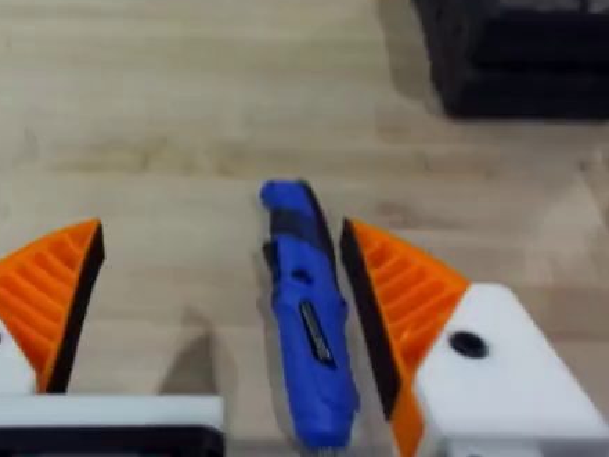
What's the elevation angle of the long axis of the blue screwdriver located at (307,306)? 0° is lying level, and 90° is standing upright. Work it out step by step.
Ends: upper (289,177); lower (328,451)
Axis, lower to upper (right, down, forward): x=-0.13, y=-0.88, z=0.46
Up: x=0.15, y=-0.45, z=-0.88
Result: 2°.
